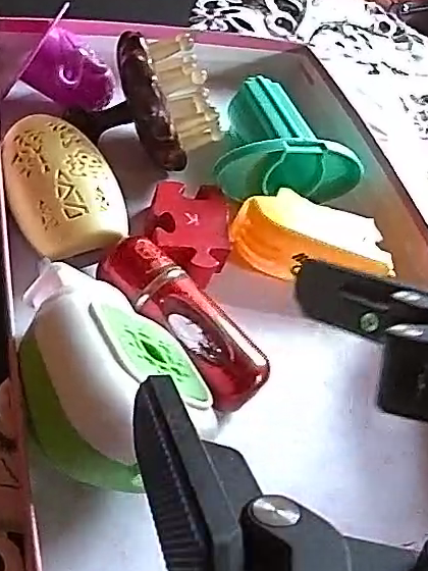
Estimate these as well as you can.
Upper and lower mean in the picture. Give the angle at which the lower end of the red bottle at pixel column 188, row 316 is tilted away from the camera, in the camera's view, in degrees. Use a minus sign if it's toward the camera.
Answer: -9
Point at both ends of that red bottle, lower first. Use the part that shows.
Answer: column 257, row 390 and column 118, row 243
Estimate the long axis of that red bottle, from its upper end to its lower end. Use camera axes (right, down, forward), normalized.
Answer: [0.70, 0.70, -0.15]
